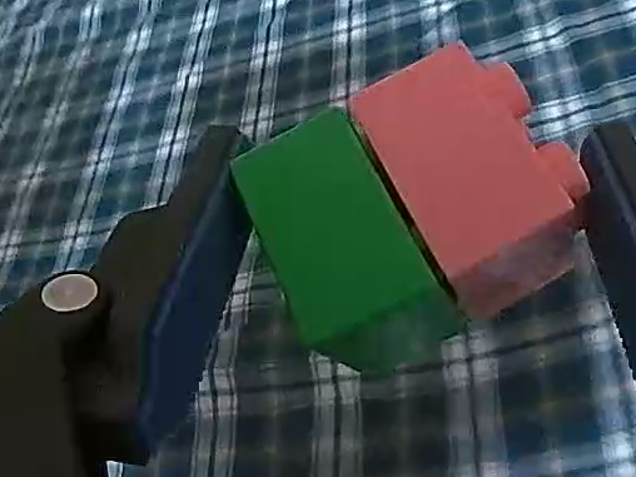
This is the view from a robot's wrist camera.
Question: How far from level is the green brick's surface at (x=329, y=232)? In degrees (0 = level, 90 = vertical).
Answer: 19°

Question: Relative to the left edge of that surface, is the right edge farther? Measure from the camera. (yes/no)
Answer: no

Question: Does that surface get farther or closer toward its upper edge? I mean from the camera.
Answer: farther

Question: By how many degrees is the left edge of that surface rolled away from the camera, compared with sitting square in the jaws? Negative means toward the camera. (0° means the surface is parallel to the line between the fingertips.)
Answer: 10

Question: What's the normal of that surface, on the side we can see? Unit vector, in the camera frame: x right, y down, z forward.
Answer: [-0.28, -0.28, -0.92]

